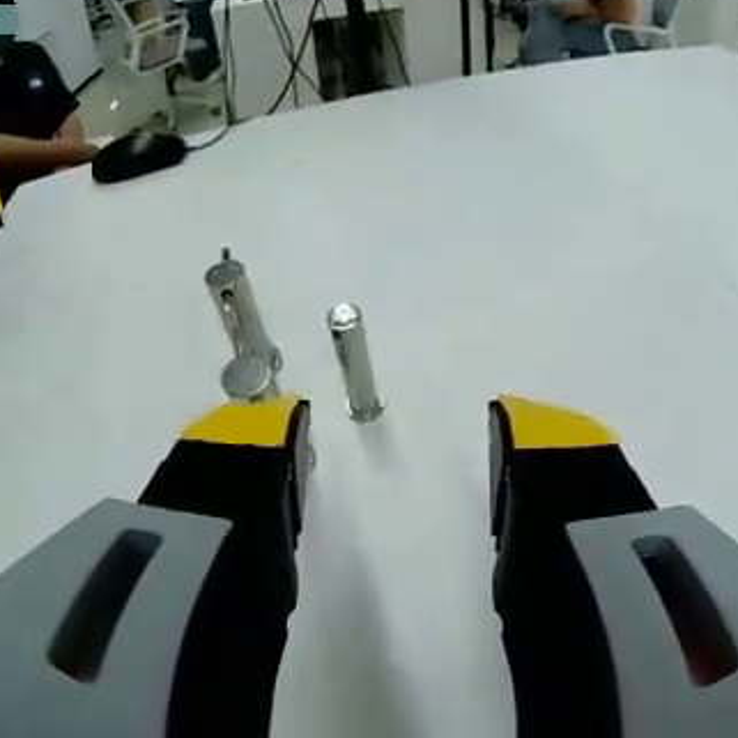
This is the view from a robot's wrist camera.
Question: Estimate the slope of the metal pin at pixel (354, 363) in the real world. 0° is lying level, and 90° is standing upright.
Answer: 89°

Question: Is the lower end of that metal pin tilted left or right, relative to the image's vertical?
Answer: right

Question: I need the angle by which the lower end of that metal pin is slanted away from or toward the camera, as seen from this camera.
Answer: away from the camera by 49°

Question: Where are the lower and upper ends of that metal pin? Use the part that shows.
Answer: (369, 421) and (341, 304)

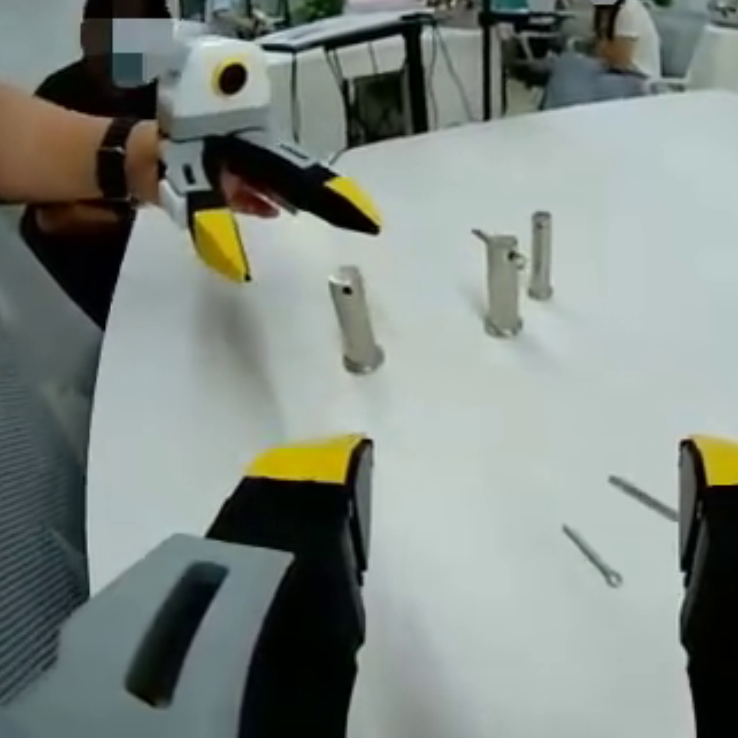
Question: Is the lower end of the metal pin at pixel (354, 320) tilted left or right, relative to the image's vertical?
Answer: right

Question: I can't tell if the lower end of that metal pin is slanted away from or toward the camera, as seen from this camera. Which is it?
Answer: away from the camera

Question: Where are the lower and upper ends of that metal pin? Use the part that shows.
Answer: (366, 373) and (343, 267)

